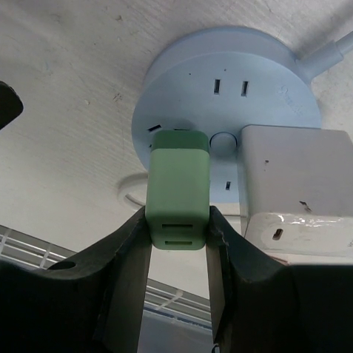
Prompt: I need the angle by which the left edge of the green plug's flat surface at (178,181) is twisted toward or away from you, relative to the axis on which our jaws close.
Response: away from me by 2°

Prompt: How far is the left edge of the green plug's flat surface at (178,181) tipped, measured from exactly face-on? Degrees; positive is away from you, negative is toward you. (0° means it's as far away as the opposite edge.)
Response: 4

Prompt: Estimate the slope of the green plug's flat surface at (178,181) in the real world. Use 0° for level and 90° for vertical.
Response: 69°

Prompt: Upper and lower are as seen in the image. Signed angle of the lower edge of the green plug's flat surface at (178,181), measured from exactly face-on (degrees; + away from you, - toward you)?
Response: -22

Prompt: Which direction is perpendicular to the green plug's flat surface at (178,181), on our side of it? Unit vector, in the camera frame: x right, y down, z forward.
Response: [-0.07, -0.39, -0.92]

